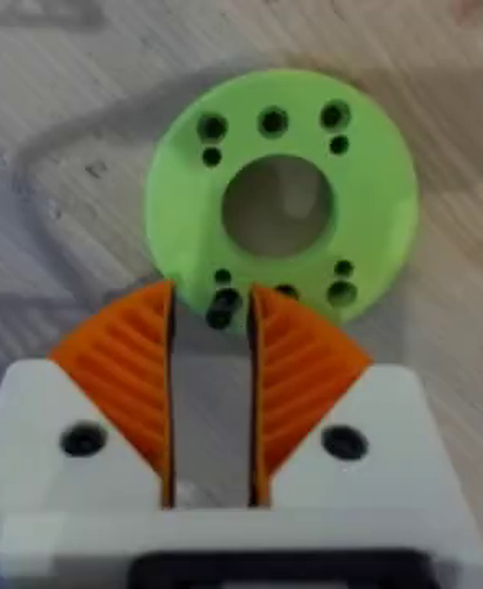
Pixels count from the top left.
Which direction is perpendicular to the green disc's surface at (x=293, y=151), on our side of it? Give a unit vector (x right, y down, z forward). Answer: x=-0.01, y=0.25, z=-0.97
